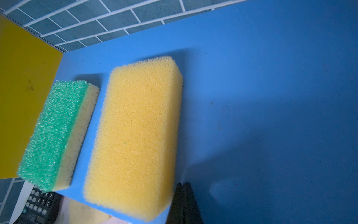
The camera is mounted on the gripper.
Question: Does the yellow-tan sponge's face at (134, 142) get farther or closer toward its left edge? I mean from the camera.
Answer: Farther.

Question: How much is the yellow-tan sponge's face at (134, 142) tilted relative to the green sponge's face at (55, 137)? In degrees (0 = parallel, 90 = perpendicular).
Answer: 1°.

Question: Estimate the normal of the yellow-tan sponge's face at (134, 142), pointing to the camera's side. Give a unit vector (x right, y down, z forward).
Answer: [-0.35, -0.29, -0.89]

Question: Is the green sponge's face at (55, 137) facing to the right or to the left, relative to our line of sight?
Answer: Left.

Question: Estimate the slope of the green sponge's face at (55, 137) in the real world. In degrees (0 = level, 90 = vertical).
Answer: 1°.

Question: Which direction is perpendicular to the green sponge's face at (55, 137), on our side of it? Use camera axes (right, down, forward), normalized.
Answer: [-0.37, -0.29, -0.88]

